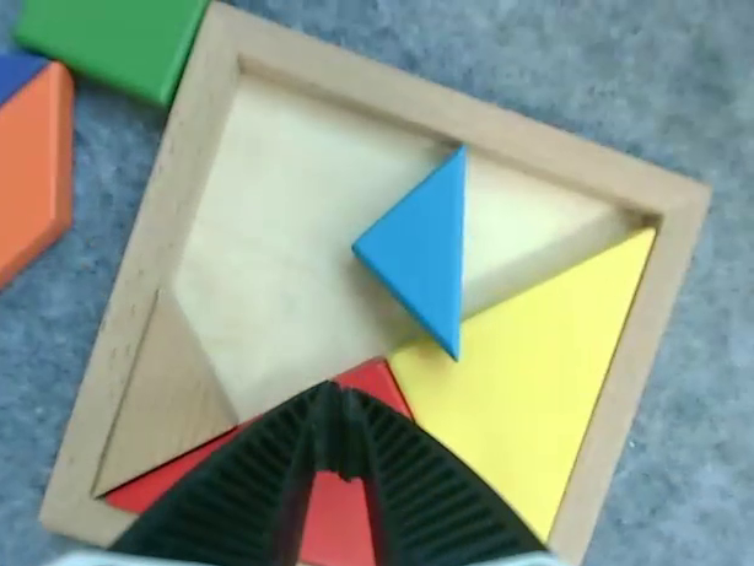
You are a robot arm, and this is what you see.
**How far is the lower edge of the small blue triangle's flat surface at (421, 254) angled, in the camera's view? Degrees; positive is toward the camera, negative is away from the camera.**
8

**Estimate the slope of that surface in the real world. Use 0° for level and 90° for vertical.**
8°.

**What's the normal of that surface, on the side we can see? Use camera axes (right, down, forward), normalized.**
x=0.03, y=-0.08, z=-1.00

